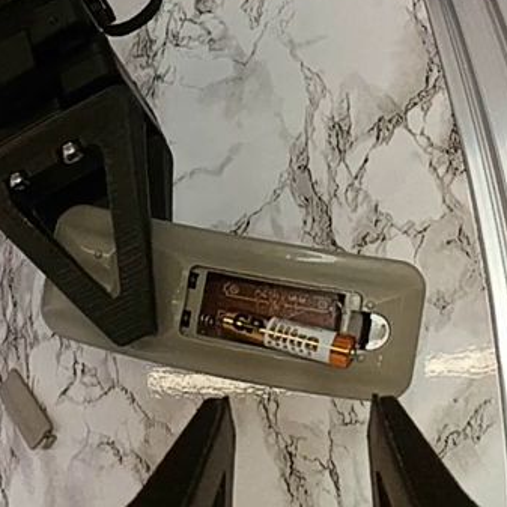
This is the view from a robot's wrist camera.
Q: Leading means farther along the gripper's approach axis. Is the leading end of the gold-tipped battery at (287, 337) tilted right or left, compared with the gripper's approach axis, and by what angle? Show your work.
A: Ends: left (221, 319); right (354, 353)
Axis, right to left (right, down, forward): [-0.94, -0.23, 0.24]
Fingers: [0.08, -0.57, 0.82]
Result: 75° left.
